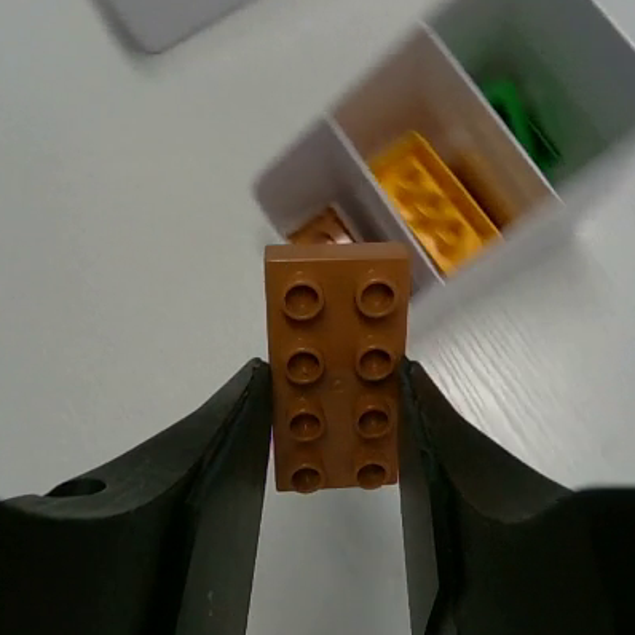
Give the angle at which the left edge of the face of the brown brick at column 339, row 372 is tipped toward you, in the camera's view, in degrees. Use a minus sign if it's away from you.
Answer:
4
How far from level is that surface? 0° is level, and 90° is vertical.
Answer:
38 degrees
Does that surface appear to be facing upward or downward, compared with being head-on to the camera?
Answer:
Downward
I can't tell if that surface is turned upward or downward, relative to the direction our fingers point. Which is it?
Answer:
Upward
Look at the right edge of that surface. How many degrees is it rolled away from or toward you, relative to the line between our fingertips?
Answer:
5 degrees away from me
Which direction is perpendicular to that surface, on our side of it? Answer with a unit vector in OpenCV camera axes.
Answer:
[0.03, 0.42, -0.91]
